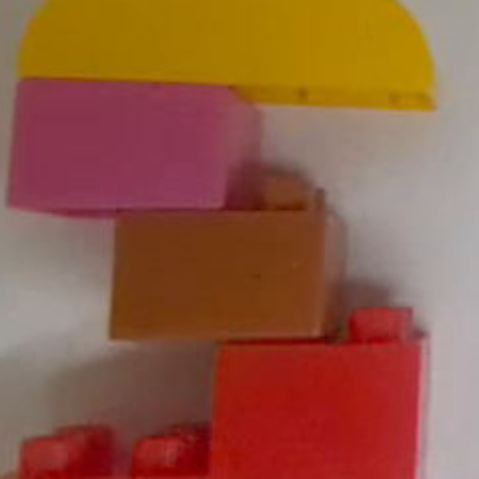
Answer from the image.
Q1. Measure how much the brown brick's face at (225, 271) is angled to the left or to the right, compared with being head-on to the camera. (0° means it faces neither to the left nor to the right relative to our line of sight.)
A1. 11° left.

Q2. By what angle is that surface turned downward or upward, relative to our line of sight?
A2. 1° up.

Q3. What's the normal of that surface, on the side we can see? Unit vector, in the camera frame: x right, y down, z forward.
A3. (-0.19, -0.05, -0.98)

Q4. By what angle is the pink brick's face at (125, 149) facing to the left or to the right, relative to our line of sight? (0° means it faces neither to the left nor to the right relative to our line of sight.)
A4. 14° left.

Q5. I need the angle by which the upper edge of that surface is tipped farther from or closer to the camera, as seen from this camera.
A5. 6° farther.

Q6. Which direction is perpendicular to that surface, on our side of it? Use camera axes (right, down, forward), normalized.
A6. (-0.17, -0.04, -0.98)

